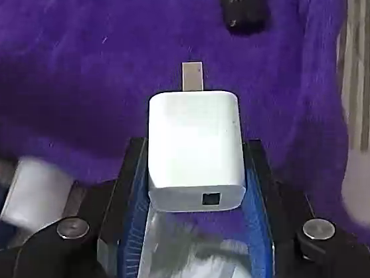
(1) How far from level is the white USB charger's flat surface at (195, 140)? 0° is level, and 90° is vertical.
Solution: 7 deg
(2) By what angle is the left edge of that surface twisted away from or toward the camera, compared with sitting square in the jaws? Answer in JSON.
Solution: {"direction": "away", "degrees": 2}
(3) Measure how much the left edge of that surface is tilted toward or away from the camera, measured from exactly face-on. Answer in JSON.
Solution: {"direction": "away", "degrees": 2}
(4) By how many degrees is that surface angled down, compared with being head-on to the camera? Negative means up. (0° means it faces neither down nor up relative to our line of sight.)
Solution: -20
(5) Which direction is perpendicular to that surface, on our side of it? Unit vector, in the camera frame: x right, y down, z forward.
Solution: [-0.05, -0.35, -0.93]
